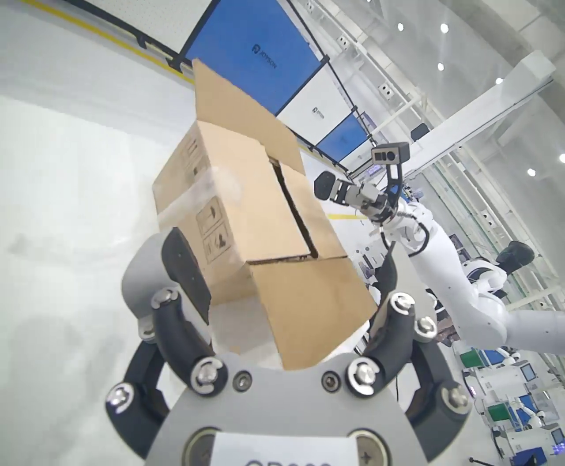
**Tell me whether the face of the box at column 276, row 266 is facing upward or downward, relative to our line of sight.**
up

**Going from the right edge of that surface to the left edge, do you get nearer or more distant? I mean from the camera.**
nearer

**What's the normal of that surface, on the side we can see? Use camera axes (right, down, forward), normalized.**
(0.70, -0.49, -0.53)

